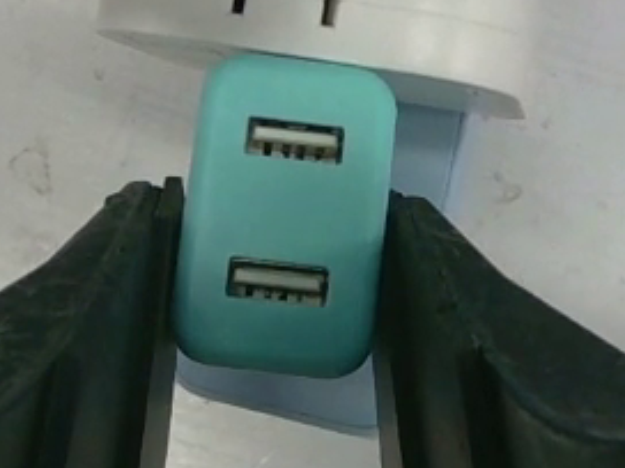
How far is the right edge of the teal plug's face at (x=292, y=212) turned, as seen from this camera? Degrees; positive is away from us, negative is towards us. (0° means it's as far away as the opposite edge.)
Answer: 1
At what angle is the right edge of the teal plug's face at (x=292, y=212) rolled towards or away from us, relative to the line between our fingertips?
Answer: 0°.
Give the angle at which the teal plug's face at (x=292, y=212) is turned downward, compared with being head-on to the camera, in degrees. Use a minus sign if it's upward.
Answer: 3
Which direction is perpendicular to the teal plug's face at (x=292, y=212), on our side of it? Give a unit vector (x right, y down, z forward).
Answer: [0.03, 0.08, -1.00]
